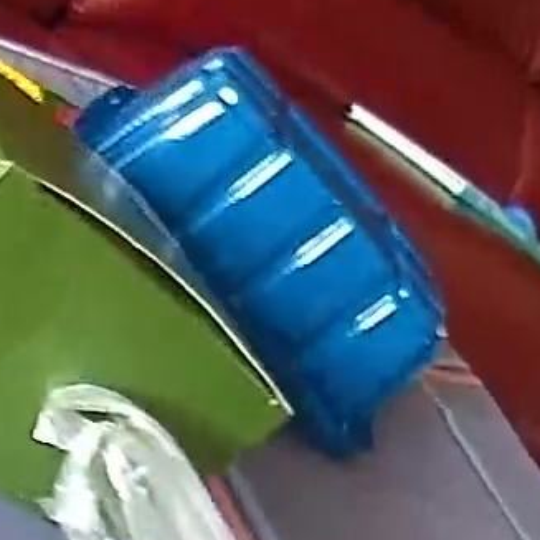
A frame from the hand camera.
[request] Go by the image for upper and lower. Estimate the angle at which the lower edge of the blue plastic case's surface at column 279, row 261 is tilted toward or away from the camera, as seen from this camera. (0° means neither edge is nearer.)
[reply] 12° away
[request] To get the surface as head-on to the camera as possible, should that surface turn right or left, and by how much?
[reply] turn it 5° left
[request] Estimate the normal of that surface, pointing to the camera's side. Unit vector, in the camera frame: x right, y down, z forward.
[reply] x=0.07, y=0.22, z=-0.97
